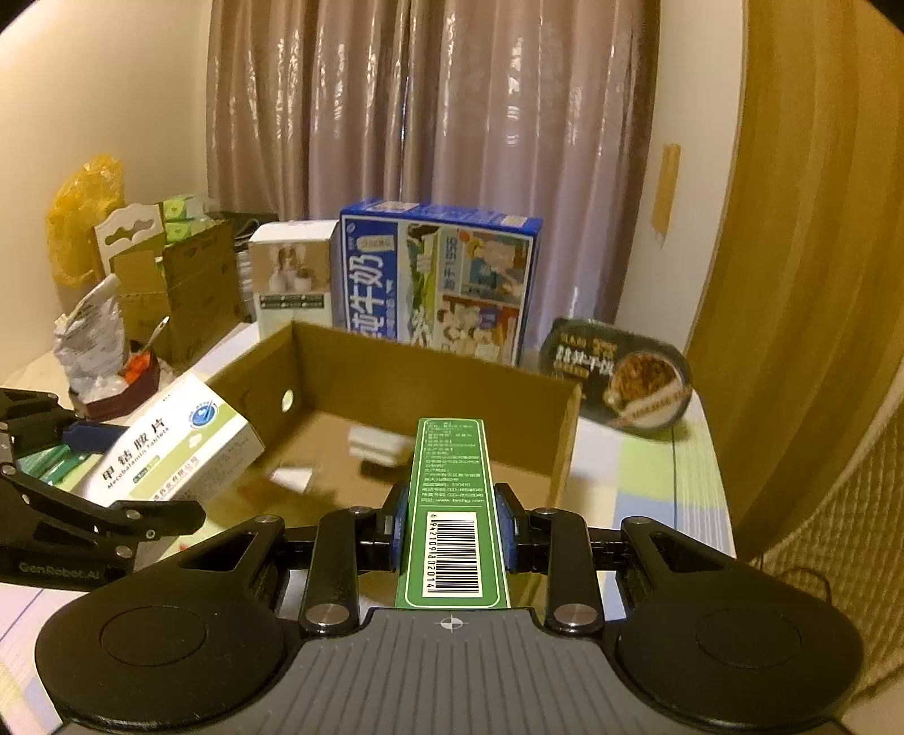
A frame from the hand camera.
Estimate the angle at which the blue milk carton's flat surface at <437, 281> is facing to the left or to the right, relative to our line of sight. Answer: to the left by 20°
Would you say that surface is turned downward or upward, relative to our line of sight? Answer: downward
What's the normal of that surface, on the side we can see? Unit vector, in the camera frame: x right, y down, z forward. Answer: x=-0.29, y=0.50, z=-0.81
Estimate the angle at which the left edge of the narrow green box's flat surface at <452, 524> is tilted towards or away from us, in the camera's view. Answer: away from us by 1°
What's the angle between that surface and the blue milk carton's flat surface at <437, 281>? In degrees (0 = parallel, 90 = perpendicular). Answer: 82°
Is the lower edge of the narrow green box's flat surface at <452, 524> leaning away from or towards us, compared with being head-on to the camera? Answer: towards us
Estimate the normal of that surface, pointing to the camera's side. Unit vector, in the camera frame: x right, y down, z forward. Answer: x=-0.02, y=-0.92, z=-0.40
